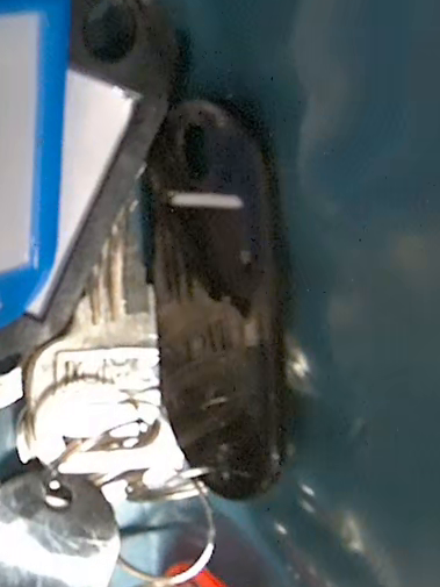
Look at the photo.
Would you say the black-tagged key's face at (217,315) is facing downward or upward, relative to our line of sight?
Downward
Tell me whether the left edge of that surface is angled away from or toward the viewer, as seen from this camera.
Away from the viewer
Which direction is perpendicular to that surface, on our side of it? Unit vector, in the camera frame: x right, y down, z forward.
(-0.62, 0.23, -0.75)
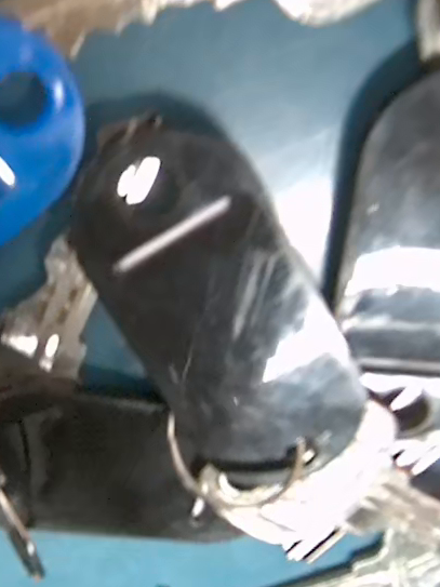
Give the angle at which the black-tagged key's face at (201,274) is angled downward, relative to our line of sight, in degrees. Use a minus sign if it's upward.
27
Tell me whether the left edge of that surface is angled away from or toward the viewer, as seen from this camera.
Toward the viewer
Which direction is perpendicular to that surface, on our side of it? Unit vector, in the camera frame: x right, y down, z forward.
(0.20, 0.46, -0.86)
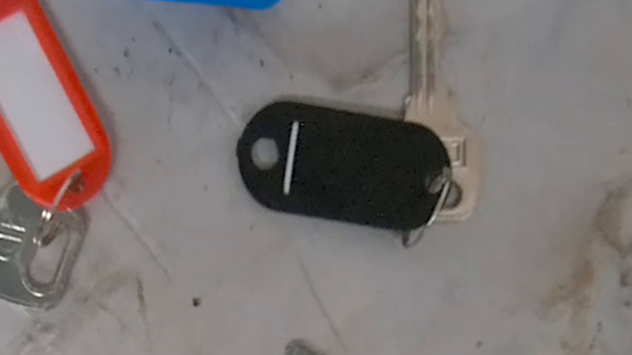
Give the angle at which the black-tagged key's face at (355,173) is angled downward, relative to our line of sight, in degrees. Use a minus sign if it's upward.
-13
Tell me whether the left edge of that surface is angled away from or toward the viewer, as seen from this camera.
Toward the viewer
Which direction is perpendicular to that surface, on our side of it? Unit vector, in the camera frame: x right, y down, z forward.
(0.14, -0.22, -0.97)
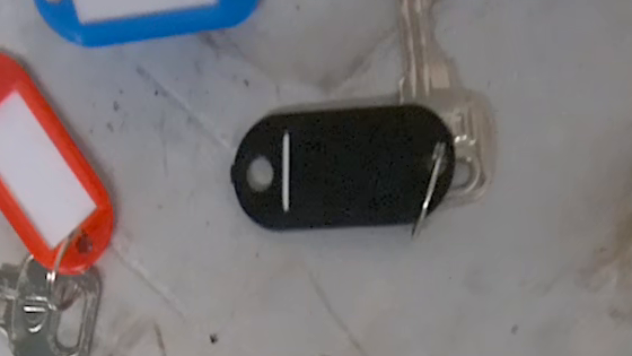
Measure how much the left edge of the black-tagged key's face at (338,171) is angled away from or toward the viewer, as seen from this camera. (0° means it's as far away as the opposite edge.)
5° away from the viewer
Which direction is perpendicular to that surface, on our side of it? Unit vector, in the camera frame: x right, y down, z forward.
(-0.11, -0.30, -0.95)
